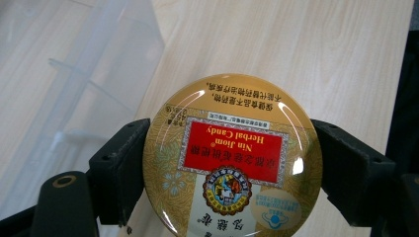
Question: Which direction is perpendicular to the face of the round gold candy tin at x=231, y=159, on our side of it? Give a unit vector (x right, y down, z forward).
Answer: x=0.00, y=-0.13, z=-0.99

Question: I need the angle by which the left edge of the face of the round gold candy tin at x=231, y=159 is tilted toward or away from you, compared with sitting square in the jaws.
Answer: 0 degrees

